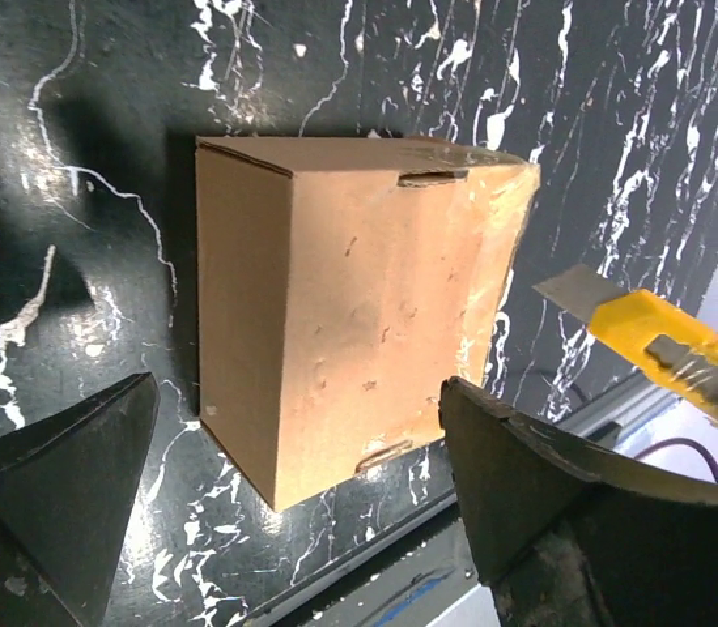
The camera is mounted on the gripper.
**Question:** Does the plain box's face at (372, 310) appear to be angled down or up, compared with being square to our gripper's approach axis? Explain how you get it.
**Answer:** Normal (right, down, forward): x=0.64, y=0.38, z=-0.67
Fingers: x=-0.07, y=-0.76, z=0.65
Result: up

